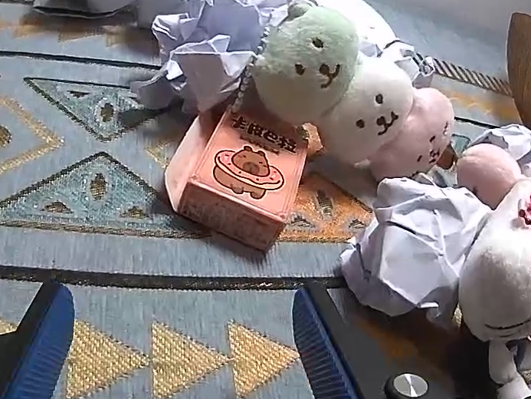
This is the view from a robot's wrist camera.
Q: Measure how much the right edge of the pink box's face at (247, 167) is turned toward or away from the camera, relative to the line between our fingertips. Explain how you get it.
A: Normal (right, down, forward): x=0.34, y=-0.64, z=-0.69
Line between the fingertips: x=0.98, y=0.00, z=0.20
Result: 12° away from the camera.
